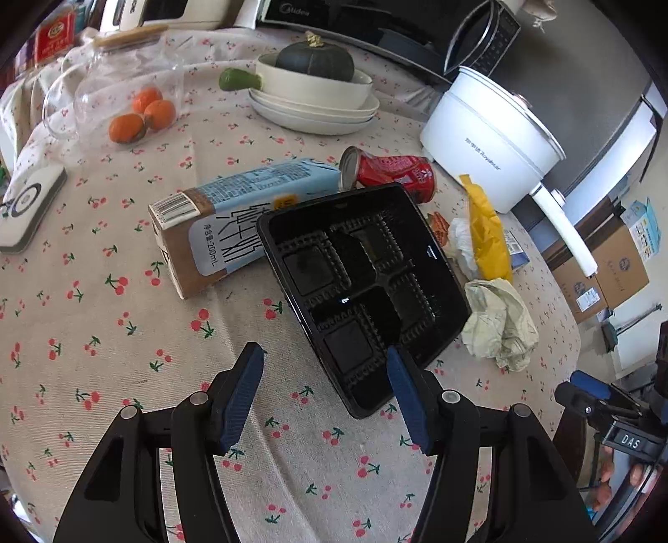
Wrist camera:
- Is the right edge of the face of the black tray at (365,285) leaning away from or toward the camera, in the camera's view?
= Away
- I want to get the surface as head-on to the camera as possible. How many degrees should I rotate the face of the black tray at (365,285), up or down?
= Turn it 17° down
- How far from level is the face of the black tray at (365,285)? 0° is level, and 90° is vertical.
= 13°
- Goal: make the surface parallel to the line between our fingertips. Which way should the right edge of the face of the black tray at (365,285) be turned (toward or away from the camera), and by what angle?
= Turn it 21° toward the camera
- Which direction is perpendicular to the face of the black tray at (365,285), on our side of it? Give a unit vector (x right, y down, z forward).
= [0.40, -0.31, -0.87]
